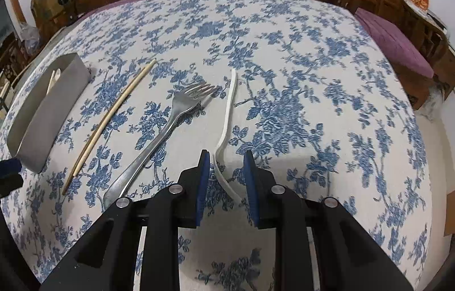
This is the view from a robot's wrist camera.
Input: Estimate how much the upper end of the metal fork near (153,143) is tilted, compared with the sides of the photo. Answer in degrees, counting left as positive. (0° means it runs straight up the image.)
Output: -38
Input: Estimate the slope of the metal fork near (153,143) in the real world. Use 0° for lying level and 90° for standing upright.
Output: 5°.
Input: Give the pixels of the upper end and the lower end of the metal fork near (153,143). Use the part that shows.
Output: (206,79) and (106,210)
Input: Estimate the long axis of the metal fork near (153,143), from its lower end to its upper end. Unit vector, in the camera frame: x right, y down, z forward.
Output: x=0.54, y=-0.80, z=0.25
